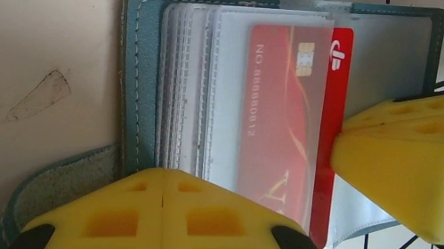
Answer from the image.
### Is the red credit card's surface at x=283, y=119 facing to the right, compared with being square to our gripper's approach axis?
Yep.

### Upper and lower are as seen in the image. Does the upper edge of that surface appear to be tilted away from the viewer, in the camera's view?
Nope.

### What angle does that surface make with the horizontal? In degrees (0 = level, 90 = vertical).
1 deg.

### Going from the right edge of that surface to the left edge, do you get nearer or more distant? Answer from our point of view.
Nearer.

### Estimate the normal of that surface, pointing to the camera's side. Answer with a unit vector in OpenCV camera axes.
[0.67, 0.28, -0.68]

